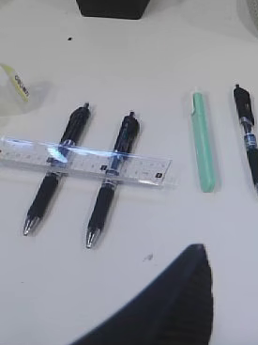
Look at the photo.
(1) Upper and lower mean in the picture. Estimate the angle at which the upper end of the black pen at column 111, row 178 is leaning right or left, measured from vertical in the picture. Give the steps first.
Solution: Ends: upper column 134, row 112; lower column 87, row 248
Result: 19° right
